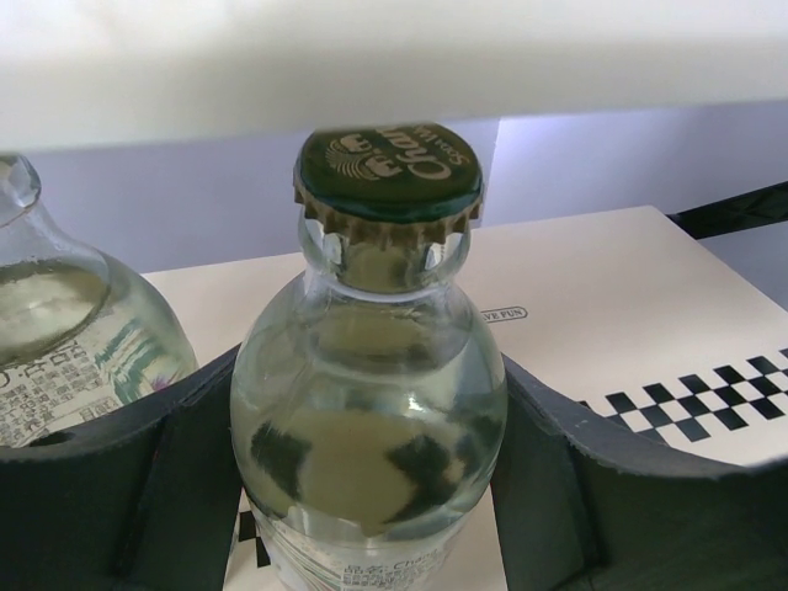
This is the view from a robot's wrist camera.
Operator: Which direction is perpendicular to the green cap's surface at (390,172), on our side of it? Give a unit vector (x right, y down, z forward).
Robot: [0.06, -0.64, -0.77]
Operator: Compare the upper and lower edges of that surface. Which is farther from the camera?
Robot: upper
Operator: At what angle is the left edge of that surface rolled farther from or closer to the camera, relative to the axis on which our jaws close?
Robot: 3° closer
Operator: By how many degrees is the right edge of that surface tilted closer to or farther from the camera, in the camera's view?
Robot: 5° farther
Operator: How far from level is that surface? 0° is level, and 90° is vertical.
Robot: 9°
